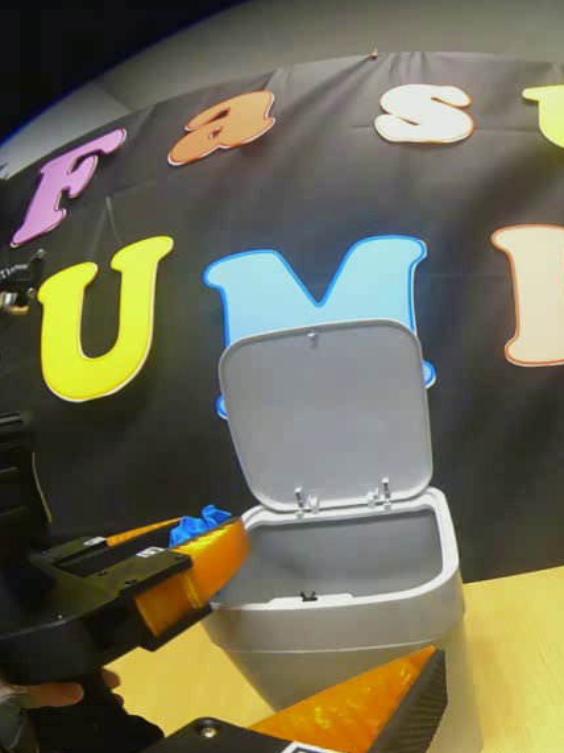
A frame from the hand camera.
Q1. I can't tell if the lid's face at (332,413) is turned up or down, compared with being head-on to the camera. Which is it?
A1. Down.

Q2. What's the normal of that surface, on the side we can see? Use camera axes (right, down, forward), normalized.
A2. x=-0.25, y=0.16, z=-0.96

